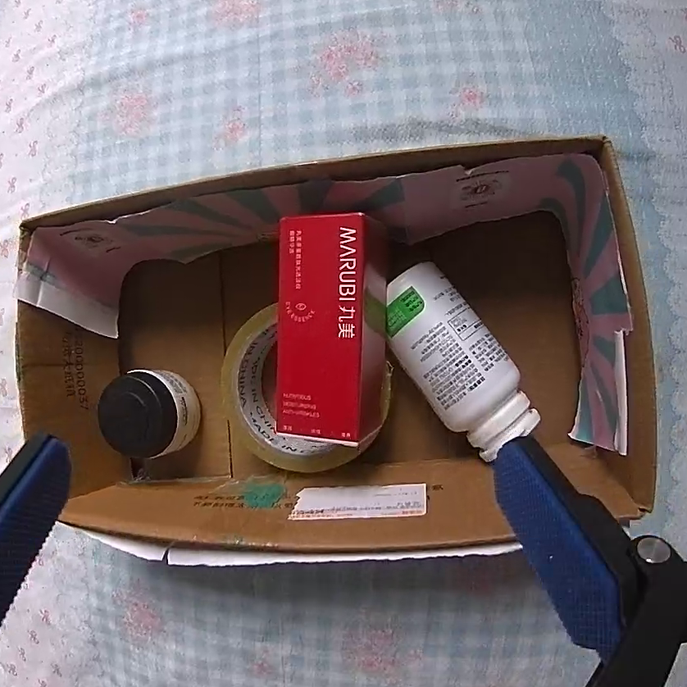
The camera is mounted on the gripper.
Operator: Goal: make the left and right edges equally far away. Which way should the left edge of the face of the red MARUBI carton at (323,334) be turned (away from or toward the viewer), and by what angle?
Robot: turn it toward the viewer by 22 degrees
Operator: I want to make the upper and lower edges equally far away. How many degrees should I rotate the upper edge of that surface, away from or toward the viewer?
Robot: turn it away from the viewer by 3 degrees
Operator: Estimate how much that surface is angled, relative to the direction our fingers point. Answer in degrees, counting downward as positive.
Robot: -16
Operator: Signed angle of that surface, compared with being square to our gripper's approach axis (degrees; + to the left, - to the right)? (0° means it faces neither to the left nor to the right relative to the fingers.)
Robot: 28
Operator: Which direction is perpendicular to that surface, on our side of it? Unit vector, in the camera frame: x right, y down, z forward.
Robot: [-0.33, 0.06, -0.94]
